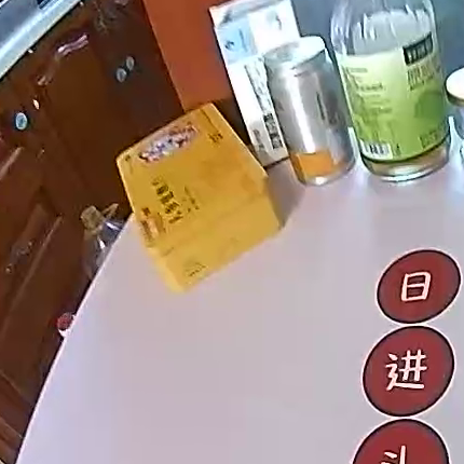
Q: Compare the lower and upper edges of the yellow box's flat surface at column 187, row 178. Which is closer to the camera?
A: Lower
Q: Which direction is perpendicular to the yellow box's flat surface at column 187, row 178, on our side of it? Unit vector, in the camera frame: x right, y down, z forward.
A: [-0.37, -0.73, -0.58]
